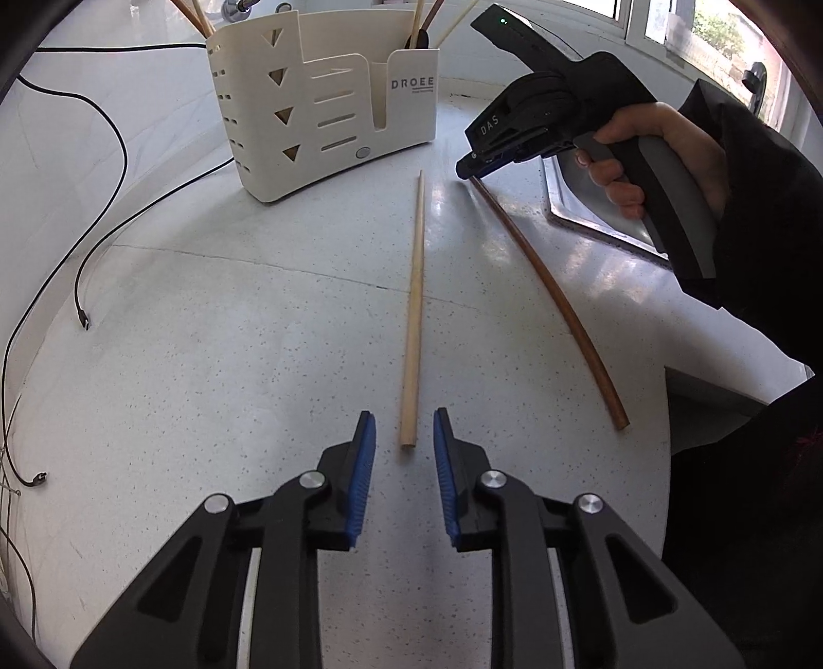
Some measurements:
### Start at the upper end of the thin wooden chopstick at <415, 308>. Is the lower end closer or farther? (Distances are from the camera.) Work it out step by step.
Ends: lower <406, 446>; upper <422, 170>
Axis, upper to lower (right, down, forward): x=-0.05, y=0.82, z=-0.56
Result: Closer.

